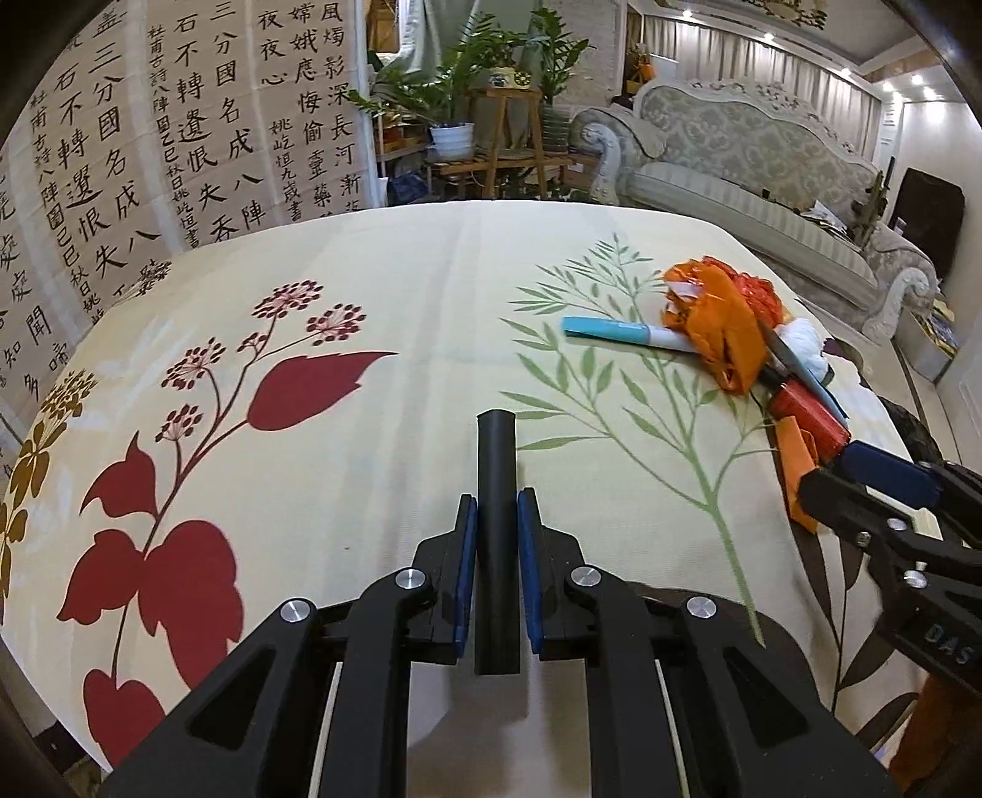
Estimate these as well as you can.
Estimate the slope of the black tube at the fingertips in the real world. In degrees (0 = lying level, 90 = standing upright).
4 degrees
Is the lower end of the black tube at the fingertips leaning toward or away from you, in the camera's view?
Toward me
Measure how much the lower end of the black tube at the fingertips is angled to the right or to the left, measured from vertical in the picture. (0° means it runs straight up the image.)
0 degrees
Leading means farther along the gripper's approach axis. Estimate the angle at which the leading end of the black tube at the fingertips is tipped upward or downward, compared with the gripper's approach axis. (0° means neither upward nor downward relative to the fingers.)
38 degrees upward
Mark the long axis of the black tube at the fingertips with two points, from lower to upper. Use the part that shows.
<496, 675> and <495, 409>
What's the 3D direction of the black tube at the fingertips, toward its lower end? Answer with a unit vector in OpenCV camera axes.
[-0.01, 0.78, -0.62]
